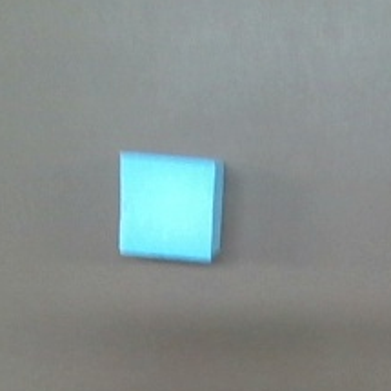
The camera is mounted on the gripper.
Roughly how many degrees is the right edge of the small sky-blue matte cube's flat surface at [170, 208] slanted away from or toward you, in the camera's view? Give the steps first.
Normal (right, down, forward): x=-0.10, y=0.01, z=-1.00
Result: 8 degrees toward
